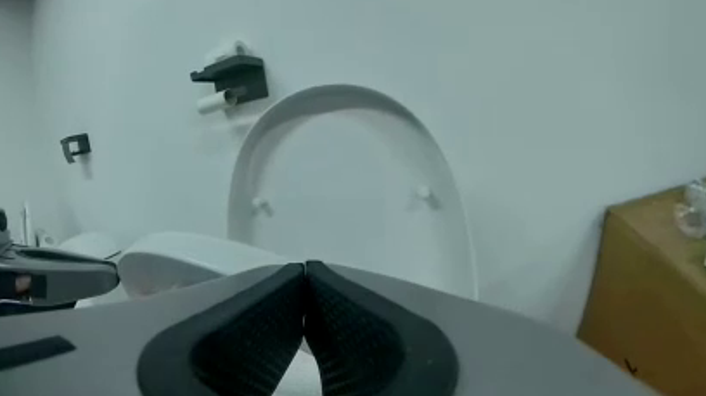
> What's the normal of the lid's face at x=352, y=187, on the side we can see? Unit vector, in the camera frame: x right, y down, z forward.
x=-0.26, y=0.16, z=-0.95
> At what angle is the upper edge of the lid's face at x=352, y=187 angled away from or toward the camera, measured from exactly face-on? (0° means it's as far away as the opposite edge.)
7° toward
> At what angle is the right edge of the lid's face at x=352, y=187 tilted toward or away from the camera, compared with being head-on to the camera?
15° toward
